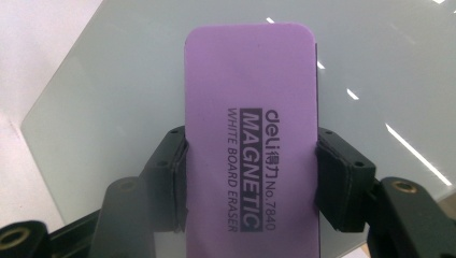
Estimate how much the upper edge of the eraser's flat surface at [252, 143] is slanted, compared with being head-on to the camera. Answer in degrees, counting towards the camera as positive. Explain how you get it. Normal (right, down, forward): [-0.08, 0.00, -1.00]
Result: 4
